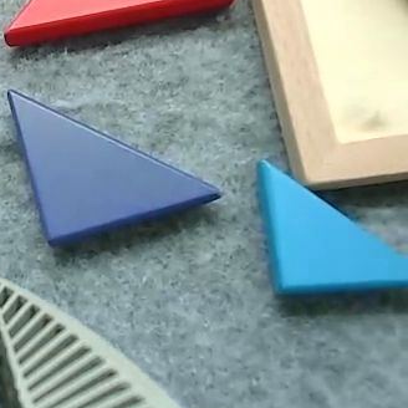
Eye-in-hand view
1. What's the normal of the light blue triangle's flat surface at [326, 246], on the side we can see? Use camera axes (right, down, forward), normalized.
x=0.11, y=-0.30, z=-0.95
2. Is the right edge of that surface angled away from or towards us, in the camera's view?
away
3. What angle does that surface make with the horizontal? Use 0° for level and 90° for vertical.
2°
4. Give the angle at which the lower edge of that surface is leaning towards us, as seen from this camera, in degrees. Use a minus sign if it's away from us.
14
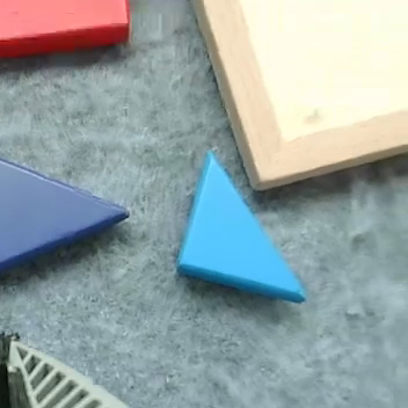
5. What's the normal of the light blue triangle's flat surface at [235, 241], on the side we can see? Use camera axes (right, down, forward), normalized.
x=0.14, y=-0.33, z=-0.93
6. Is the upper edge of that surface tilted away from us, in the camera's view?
yes
